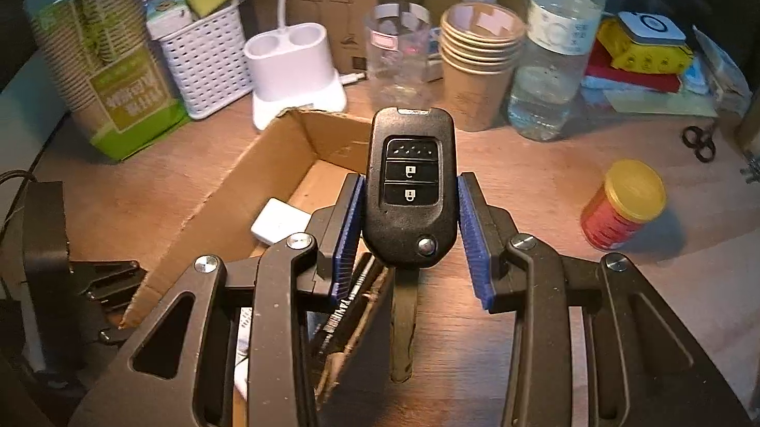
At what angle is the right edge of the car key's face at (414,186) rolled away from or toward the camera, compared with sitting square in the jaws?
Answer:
1° toward
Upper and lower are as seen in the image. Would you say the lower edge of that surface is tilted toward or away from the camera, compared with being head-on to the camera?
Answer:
toward
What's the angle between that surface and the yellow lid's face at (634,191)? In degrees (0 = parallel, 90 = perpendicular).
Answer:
15°
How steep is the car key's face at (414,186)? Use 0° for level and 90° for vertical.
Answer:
16°
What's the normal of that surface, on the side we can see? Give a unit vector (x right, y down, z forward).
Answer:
[-0.10, -0.18, -0.98]
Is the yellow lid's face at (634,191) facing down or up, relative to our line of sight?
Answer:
up
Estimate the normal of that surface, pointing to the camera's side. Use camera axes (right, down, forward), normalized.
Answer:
[-0.11, -0.44, -0.89]
